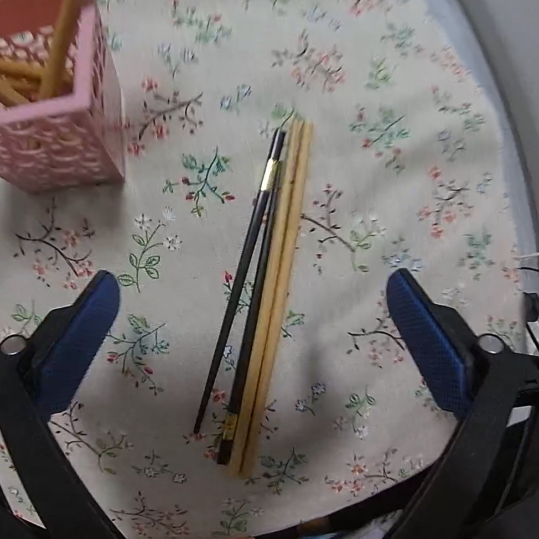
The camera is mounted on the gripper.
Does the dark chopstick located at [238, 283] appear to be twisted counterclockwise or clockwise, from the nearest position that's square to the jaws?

clockwise

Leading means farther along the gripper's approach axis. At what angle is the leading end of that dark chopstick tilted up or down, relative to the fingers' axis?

up by 59°

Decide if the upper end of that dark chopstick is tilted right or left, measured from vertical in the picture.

right

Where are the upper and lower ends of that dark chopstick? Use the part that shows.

[281, 129] and [194, 433]

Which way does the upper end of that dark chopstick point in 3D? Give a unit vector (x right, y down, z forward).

(0.26, -0.96, 0.02)

